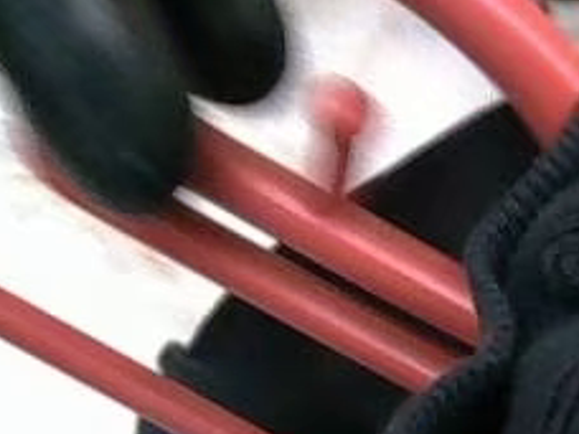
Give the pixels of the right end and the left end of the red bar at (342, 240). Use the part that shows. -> (483, 329) and (189, 144)
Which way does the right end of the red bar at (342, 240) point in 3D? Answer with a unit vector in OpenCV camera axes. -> [0.66, 0.42, -0.62]
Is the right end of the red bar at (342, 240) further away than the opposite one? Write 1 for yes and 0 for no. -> 0
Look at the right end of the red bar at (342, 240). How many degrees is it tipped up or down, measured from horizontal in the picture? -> down by 32 deg
